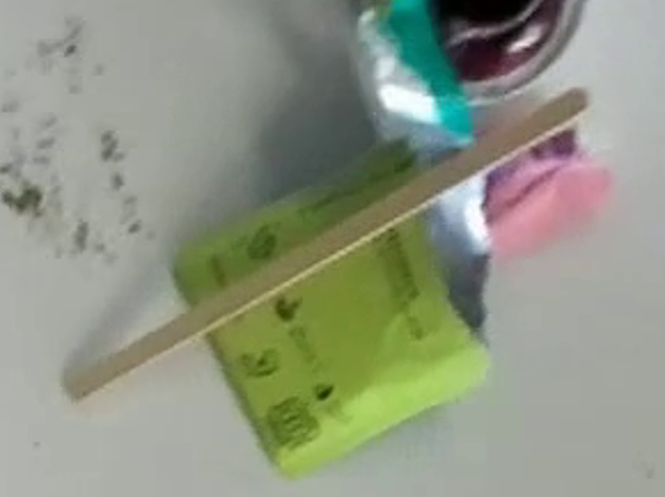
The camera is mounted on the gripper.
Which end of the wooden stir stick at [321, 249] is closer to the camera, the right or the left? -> right
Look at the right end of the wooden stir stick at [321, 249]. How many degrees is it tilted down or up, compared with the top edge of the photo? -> up by 30°
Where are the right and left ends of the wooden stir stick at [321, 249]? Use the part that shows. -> [587, 95] and [69, 395]
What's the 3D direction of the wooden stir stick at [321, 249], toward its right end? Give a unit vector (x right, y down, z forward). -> [0.83, -0.47, -0.29]
